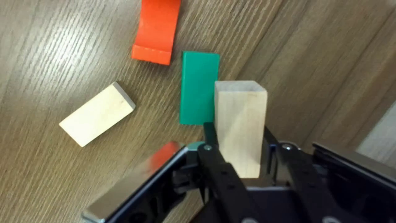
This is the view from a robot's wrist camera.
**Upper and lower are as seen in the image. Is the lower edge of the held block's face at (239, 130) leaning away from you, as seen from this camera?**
yes

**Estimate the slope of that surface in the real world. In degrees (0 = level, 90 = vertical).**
9°

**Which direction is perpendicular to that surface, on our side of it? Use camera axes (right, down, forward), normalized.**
x=-0.06, y=0.30, z=-0.95

